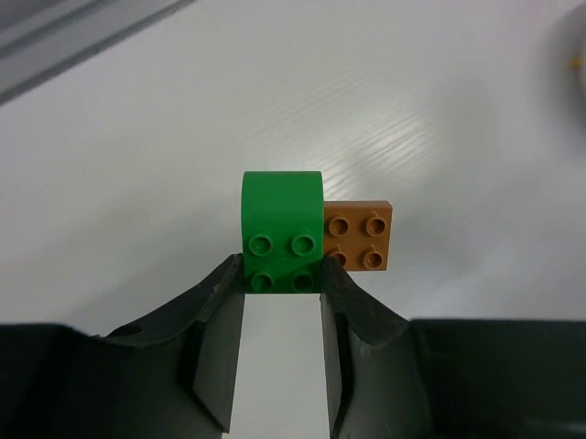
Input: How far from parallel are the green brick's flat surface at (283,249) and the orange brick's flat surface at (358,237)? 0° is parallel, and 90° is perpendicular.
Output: 4°
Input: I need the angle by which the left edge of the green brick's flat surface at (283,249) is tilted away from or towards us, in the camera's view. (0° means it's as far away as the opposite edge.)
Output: 0°
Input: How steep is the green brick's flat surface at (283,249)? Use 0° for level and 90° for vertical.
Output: 19°
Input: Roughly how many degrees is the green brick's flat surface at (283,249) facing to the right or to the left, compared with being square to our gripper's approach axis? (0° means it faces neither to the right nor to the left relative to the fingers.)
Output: 3° right
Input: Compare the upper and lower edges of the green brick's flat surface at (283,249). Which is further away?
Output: lower
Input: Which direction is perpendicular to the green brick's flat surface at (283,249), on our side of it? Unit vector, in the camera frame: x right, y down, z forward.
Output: (0.03, 0.32, -0.95)
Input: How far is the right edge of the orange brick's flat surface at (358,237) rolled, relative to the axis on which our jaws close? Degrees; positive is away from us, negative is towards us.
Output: 5
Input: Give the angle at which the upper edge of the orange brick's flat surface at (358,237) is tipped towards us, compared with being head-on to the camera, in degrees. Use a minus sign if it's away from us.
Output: 18
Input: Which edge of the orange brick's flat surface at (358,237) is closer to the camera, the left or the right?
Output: left
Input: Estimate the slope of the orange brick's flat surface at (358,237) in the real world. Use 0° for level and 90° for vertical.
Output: 15°
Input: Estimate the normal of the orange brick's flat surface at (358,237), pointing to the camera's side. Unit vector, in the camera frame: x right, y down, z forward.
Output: (0.08, 0.26, -0.96)
